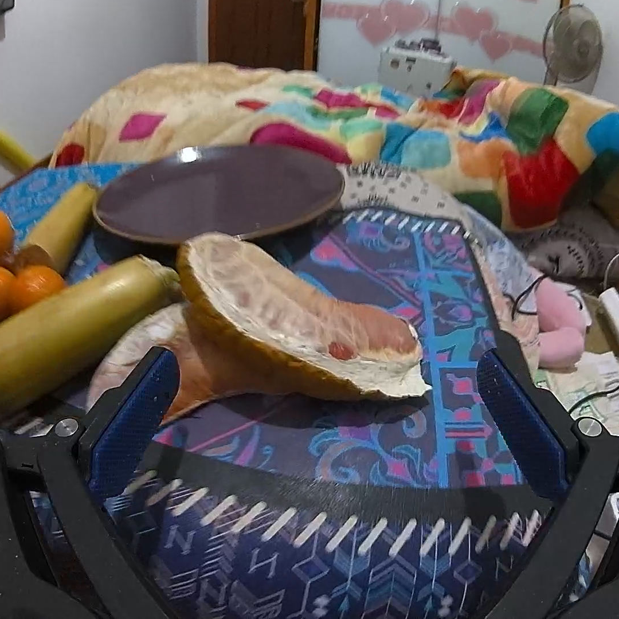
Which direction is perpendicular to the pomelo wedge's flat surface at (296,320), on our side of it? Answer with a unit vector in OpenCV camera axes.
x=0.33, y=-0.63, z=-0.71
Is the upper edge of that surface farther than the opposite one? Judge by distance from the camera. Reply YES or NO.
YES
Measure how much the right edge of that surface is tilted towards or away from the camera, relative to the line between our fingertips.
away from the camera by 21°
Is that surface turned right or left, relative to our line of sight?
right
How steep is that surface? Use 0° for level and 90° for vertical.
17°
